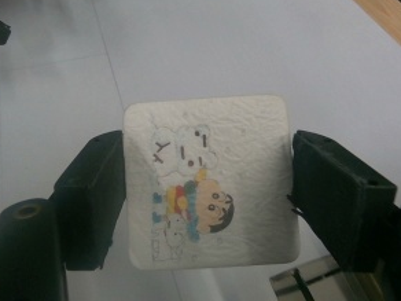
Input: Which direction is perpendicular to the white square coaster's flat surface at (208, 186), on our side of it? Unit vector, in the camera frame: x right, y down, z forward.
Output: [0.06, -0.12, -0.99]
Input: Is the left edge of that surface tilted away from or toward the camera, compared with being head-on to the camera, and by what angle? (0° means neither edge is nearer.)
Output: 5° toward
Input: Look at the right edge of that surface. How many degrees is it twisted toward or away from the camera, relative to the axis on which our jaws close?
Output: 1° toward
